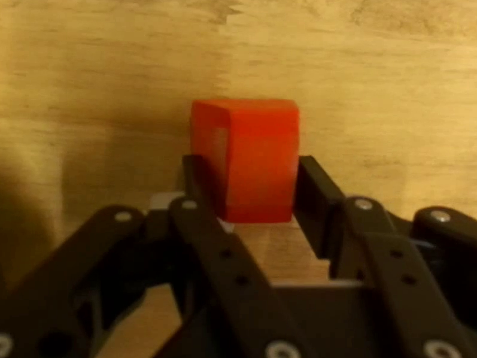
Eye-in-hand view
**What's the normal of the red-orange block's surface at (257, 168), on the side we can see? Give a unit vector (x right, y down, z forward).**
(0.28, 0.19, -0.94)

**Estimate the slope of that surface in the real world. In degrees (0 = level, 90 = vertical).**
4 deg

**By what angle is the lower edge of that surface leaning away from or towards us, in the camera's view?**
away from us by 10 deg

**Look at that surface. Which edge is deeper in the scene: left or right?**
the right edge

